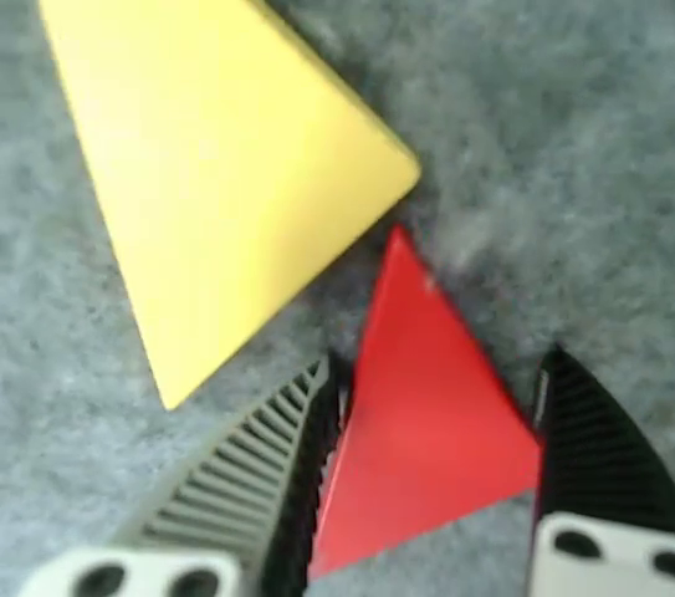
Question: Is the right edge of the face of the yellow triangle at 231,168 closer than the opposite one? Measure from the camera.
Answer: yep

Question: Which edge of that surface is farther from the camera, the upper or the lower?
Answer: lower

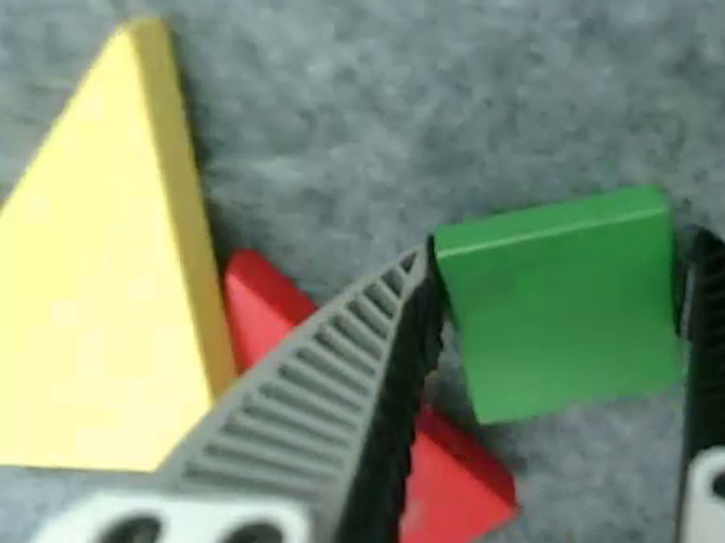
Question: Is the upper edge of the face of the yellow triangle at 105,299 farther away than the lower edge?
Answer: nope

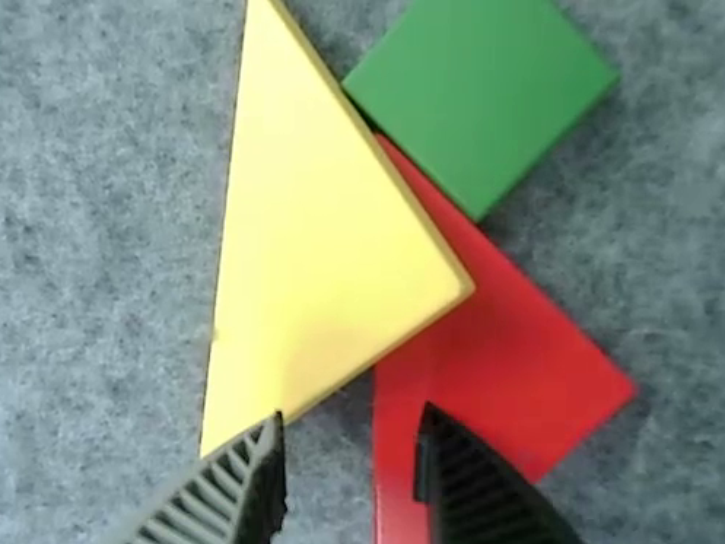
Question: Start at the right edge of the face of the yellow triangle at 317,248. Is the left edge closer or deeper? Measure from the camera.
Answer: deeper

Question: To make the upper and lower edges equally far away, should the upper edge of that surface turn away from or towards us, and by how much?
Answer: 0 deg

